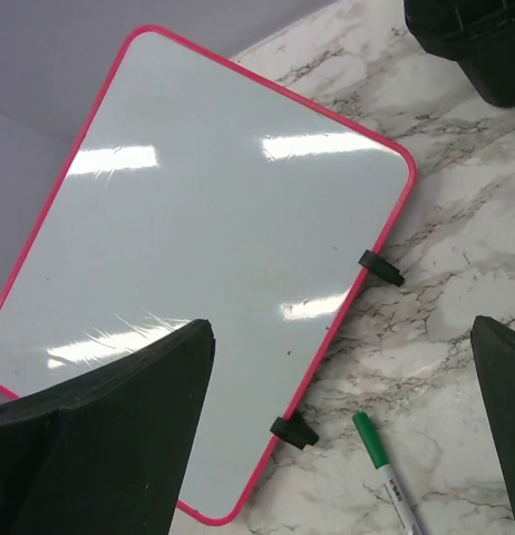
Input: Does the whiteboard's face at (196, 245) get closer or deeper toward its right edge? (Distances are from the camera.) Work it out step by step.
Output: Normal (right, down, forward): (-0.34, -0.01, -0.94)
Result: closer
